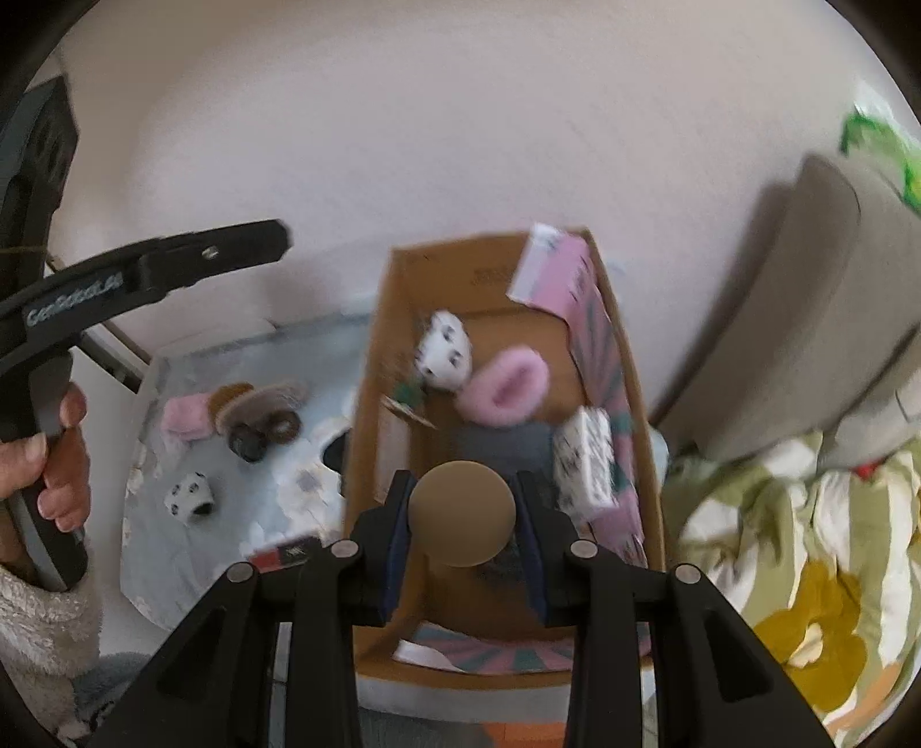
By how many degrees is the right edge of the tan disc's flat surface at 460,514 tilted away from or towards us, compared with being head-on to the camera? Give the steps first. Normal (right, down, forward): (-0.03, -0.31, -0.95)
Result: towards by 2 degrees
